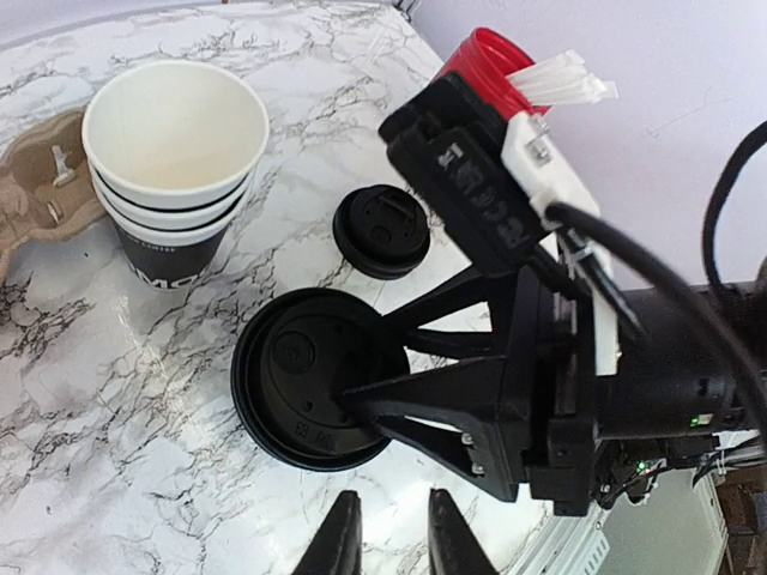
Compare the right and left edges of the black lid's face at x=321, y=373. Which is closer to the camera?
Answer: left
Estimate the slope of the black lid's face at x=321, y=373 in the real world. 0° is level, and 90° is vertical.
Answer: 3 degrees
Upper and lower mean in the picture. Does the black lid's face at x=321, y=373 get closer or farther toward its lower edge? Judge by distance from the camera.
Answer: closer
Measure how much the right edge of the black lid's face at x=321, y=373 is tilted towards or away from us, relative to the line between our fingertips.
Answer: 27 degrees away
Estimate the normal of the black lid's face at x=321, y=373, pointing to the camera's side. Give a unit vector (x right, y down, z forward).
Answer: x=0.42, y=-0.39, z=-0.82
